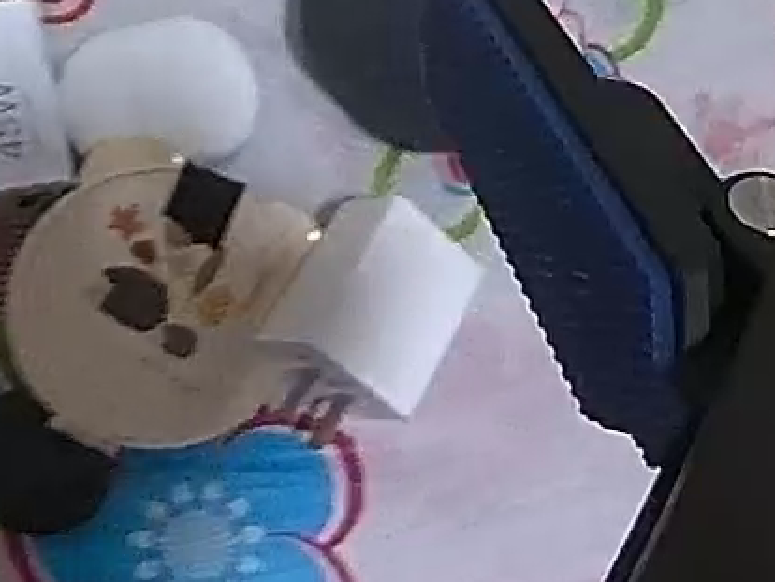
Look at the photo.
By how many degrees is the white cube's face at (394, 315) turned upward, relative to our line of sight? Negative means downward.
-1
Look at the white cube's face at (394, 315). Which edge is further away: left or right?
Right.
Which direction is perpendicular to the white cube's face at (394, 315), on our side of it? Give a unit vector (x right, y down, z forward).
(0.65, -0.01, -0.76)
